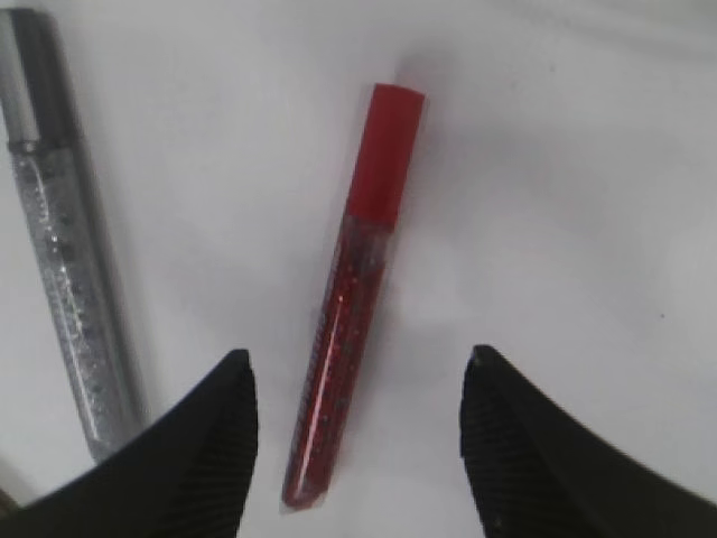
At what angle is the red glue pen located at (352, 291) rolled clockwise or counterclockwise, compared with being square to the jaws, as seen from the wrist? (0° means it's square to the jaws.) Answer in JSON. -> {"direction": "CW", "degrees": 13}
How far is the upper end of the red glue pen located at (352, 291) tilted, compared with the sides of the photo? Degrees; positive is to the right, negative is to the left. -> 14
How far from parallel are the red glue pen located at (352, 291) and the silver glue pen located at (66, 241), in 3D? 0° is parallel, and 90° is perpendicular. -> 17 degrees
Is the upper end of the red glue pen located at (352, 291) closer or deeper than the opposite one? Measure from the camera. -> Closer
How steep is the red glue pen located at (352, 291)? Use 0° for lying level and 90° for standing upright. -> 1 degree
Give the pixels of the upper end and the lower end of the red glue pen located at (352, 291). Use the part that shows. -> (402, 87) and (298, 510)
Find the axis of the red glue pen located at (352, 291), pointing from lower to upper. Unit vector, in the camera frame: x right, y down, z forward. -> x=0.22, y=-0.91, z=-0.35
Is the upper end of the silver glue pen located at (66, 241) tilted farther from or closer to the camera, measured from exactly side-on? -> Closer
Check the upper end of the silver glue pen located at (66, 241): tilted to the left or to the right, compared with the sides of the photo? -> Left
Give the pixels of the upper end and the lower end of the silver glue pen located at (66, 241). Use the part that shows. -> (15, 9) and (115, 455)
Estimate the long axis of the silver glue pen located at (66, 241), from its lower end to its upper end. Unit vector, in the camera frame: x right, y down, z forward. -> x=-0.07, y=-0.95, z=-0.32
